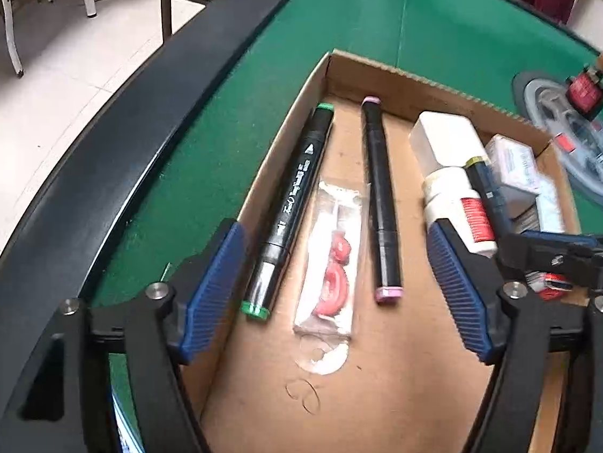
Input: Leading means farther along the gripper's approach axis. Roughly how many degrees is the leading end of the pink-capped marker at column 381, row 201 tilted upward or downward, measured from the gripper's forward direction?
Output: 33° upward
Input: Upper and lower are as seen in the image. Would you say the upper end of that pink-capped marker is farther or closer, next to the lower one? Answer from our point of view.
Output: farther
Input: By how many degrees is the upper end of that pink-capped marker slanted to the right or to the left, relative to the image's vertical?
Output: 6° to the left
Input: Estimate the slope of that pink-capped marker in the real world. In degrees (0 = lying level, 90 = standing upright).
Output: 0°
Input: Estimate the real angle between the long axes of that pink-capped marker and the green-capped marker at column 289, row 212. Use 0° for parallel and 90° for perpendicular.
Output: 13°
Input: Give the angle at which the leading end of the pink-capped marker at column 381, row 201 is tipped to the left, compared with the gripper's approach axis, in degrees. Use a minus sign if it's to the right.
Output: 1
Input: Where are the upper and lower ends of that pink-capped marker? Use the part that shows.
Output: column 368, row 96 and column 391, row 306
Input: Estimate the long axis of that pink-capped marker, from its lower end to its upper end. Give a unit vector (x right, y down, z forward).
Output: (0.04, -0.90, 0.44)
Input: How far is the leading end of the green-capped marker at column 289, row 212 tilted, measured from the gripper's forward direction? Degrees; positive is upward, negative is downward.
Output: 32
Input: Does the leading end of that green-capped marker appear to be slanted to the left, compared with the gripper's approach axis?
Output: no
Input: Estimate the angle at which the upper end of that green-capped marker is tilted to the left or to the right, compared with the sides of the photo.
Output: 18° to the right
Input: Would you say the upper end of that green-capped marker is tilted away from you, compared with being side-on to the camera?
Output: yes
